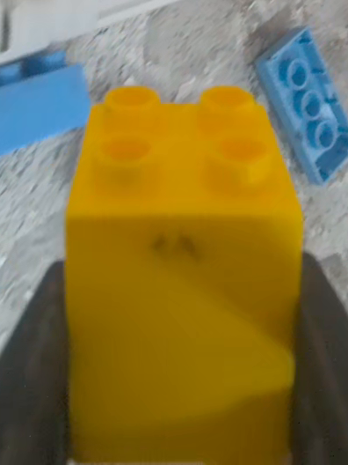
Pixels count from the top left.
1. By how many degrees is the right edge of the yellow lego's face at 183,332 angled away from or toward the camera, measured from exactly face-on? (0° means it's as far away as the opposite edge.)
2° away from the camera
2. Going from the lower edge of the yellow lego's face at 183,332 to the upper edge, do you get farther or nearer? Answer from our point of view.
Nearer
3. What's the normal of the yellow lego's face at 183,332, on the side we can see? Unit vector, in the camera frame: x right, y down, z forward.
x=0.02, y=0.41, z=-0.91
